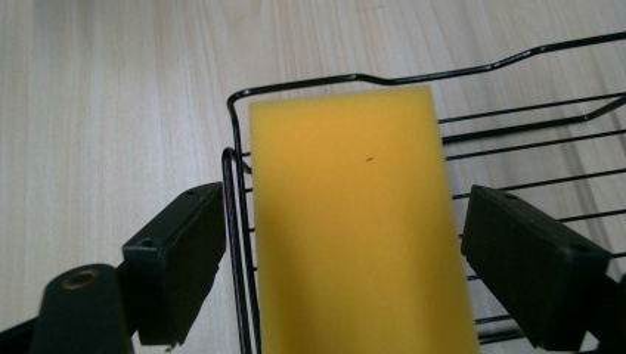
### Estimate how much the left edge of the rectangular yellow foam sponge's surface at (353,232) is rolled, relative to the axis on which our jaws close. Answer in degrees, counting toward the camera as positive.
-3

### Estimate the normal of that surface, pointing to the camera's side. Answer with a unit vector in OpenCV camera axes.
(-0.04, -0.21, -0.98)

